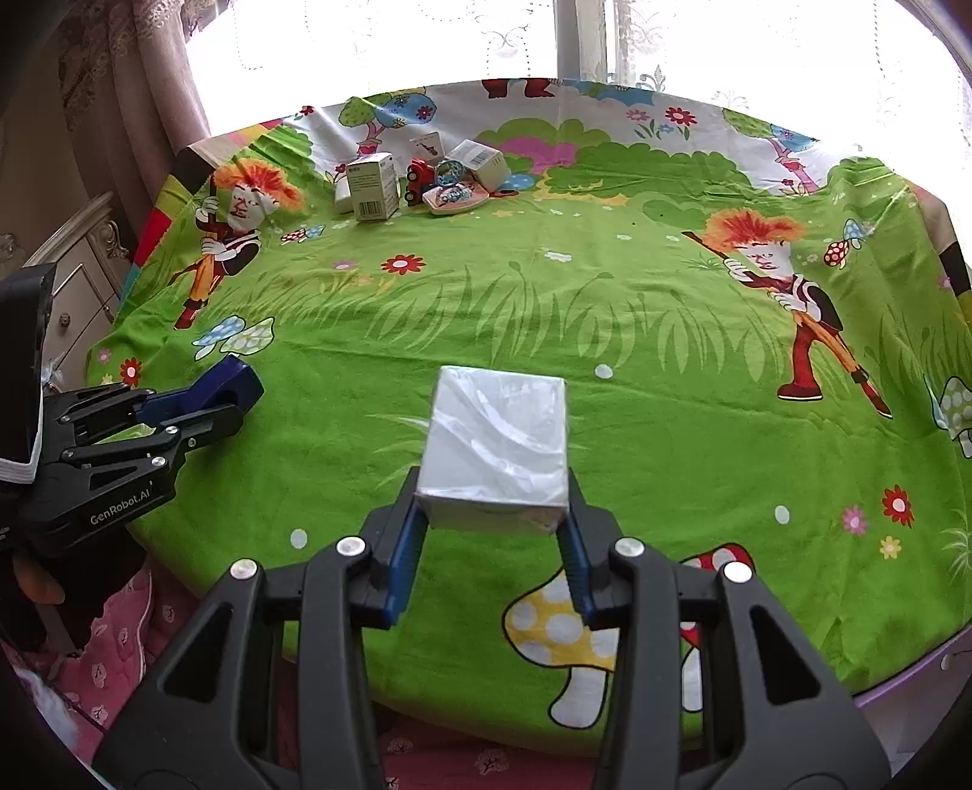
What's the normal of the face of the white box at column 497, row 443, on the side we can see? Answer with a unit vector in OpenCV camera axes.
(0.02, -0.58, -0.82)

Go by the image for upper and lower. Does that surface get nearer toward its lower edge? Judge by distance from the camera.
Yep

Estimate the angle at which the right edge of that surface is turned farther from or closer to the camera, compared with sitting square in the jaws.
Farther by 1°

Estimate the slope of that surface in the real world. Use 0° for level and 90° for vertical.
7°

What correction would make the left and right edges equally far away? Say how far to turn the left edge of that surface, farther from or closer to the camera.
Turn it farther from the camera by 3°

